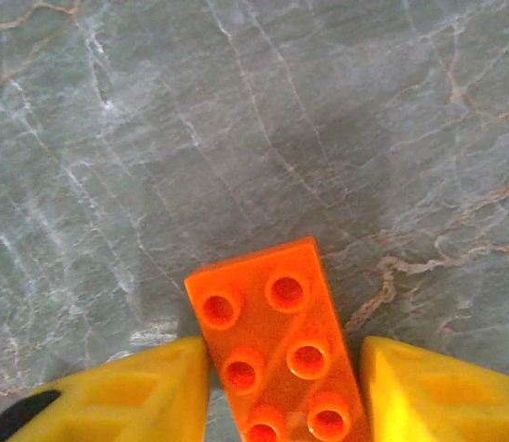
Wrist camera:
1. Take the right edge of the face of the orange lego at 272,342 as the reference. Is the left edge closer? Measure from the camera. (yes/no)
no
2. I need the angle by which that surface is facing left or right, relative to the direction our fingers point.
6 degrees left
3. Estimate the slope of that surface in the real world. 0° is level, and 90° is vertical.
2 degrees
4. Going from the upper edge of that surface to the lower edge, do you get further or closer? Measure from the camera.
further
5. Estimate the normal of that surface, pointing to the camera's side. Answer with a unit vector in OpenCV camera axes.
[-0.19, 0.12, -0.97]
